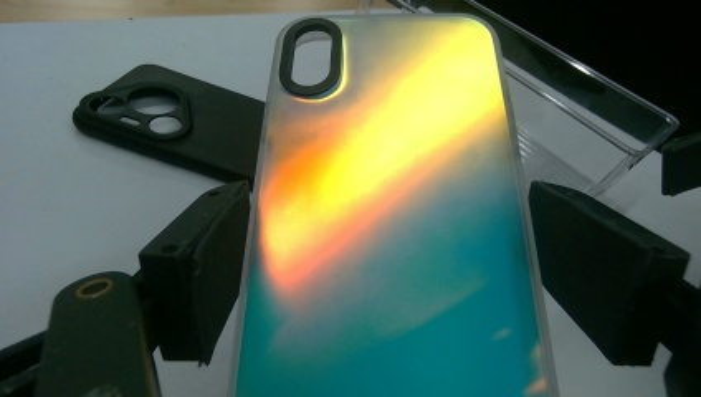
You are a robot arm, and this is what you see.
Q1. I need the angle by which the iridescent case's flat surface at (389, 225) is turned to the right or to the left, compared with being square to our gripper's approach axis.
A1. left by 2°

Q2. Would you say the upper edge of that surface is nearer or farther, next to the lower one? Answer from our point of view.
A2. farther

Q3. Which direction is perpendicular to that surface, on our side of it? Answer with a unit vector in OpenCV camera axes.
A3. (-0.03, -0.35, -0.94)

